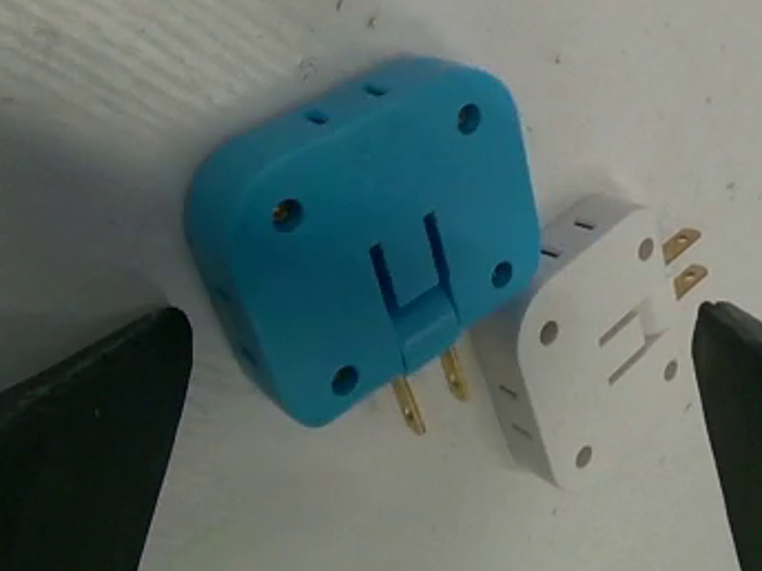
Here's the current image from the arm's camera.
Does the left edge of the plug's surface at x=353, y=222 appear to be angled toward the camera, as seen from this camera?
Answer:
Yep.
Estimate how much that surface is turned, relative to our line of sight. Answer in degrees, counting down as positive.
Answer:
15
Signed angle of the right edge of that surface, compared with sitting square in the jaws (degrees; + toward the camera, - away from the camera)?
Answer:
-41
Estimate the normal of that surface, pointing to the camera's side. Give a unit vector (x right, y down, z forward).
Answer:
(0.57, 0.27, -0.78)
